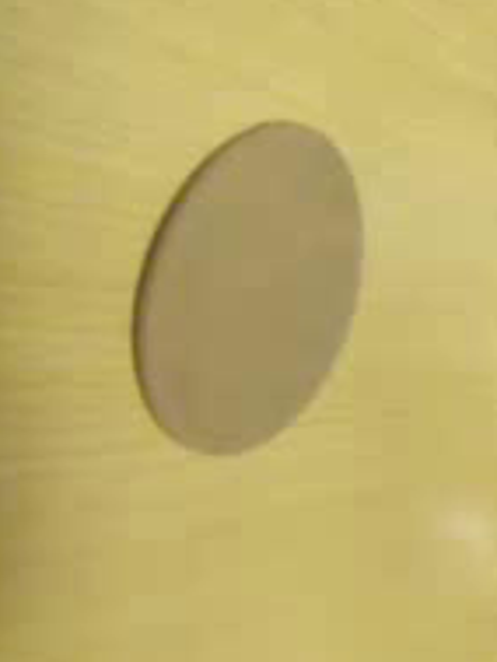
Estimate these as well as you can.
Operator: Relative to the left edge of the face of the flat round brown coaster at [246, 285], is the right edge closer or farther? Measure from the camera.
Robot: farther
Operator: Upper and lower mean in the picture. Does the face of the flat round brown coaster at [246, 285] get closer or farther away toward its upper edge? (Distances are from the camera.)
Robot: closer
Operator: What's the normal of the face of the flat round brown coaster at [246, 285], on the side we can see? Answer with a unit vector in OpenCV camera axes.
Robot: (0.76, 0.29, -0.58)
